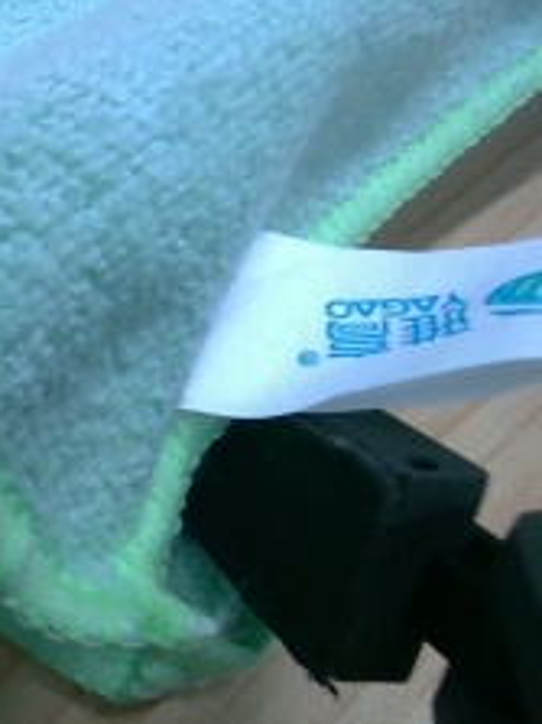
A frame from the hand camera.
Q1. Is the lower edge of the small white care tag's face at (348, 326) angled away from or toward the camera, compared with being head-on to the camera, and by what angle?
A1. Toward the camera by 33°.

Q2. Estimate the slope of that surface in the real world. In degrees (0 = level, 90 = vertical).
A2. 29°.

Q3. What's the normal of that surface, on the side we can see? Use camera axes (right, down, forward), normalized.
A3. (-0.01, -0.51, -0.86)

